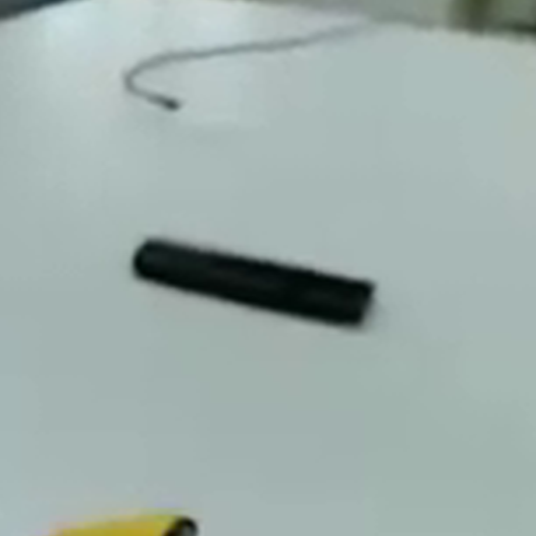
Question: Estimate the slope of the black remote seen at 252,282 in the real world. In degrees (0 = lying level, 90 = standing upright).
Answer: 0 deg

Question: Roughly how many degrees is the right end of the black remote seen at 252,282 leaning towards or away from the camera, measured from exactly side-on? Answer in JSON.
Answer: {"direction": "towards", "degrees": 20}

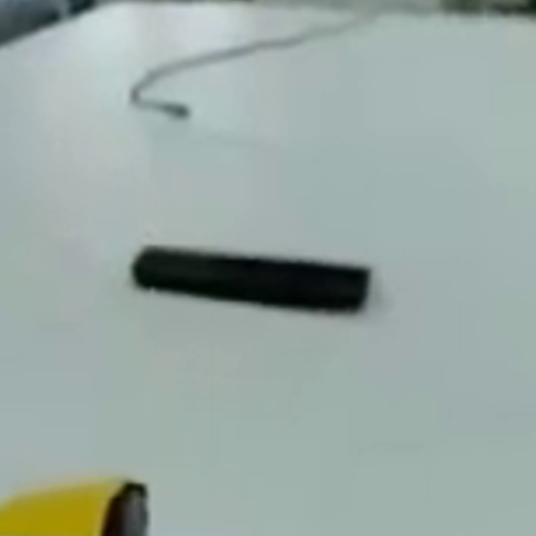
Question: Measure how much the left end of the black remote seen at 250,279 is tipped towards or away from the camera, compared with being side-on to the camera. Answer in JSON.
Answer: {"direction": "away", "degrees": 20}

